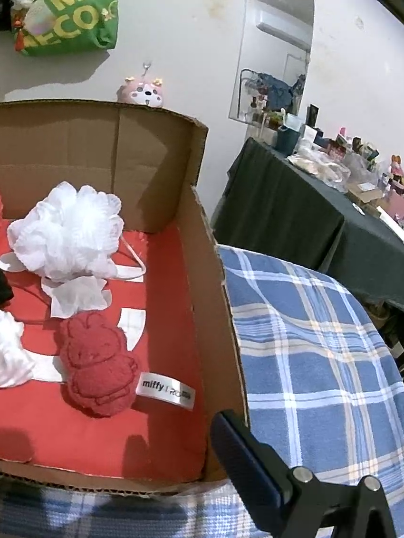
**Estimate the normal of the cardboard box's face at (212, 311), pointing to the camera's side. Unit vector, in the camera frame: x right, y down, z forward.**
(-0.93, -0.19, -0.31)

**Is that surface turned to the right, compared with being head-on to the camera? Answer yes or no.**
no

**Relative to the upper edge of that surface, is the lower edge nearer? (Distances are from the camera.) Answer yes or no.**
yes

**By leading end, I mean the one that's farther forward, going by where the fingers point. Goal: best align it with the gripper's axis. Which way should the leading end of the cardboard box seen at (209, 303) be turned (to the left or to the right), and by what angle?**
turn it 10° to the left

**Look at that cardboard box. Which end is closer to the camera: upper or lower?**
the lower end

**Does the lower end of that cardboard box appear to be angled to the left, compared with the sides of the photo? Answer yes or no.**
no

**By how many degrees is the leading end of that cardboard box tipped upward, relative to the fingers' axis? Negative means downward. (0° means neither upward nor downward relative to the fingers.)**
37

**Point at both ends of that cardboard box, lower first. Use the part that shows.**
(224, 422) and (181, 186)

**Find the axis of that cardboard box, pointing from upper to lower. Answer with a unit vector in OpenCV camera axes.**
(0.13, 0.64, -0.76)

